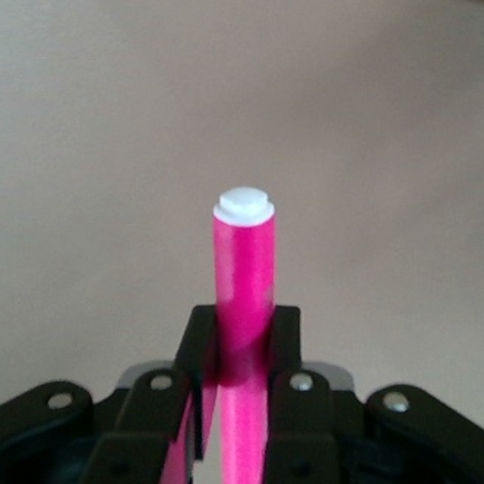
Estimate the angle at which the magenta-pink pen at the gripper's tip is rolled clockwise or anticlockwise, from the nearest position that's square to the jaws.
Clockwise by 2 degrees.
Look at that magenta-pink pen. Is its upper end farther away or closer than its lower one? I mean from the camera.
Closer.
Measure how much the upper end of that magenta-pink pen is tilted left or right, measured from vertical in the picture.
Right by 1 degree.
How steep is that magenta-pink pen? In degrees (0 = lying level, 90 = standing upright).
3 degrees.
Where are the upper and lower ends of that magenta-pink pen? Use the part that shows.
(x=246, y=187) and (x=242, y=483)
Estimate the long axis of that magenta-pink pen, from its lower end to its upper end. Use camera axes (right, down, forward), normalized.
(0.00, -0.89, -0.46)
